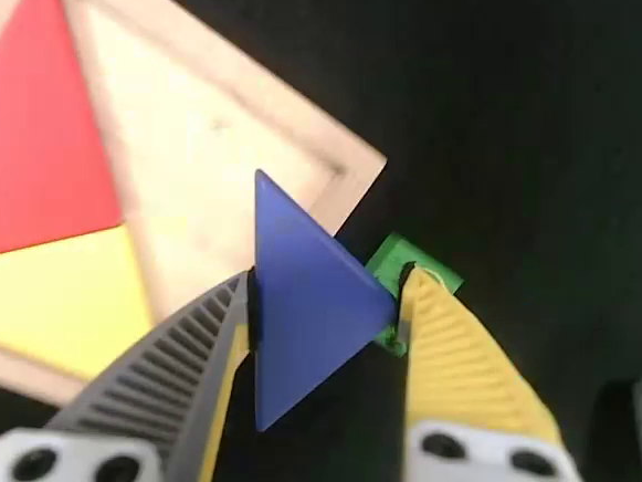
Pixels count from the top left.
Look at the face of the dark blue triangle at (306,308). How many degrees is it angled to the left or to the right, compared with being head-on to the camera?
Right by 2°.
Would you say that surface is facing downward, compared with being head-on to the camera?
Yes.
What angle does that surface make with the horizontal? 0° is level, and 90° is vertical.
18°.
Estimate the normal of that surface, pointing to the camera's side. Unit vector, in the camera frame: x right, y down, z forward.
(0.05, 0.38, -0.92)
